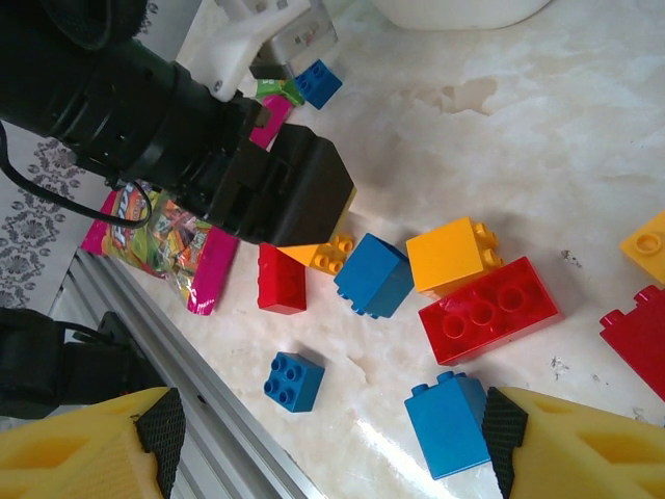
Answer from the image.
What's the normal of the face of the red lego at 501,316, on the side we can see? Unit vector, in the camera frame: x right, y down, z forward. [-0.62, -0.27, -0.74]
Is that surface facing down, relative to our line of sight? No.
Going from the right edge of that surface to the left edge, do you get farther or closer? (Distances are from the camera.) Farther.
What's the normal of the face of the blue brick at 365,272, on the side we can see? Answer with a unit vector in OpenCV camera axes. [-0.62, -0.26, -0.74]
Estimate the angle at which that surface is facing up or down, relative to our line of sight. Up by 15°.
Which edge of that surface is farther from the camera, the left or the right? Left.
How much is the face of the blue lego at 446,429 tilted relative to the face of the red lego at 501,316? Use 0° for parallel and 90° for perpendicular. 1°.
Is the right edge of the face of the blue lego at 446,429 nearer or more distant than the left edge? Nearer.
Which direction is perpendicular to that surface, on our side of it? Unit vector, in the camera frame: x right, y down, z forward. [-0.62, -0.27, -0.73]
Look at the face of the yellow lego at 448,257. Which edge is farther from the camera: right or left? Left.
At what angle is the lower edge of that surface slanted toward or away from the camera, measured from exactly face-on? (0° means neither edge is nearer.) Toward by 16°.
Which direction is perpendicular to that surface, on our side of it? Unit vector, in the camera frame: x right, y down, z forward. [-0.62, -0.27, -0.73]
